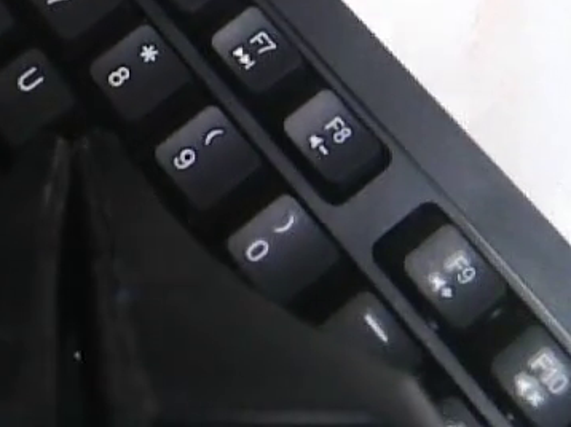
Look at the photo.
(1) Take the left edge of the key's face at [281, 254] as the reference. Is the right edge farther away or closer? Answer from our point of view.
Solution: farther away
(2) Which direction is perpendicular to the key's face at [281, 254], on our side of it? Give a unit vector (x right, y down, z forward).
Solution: [0.23, -0.04, -0.97]
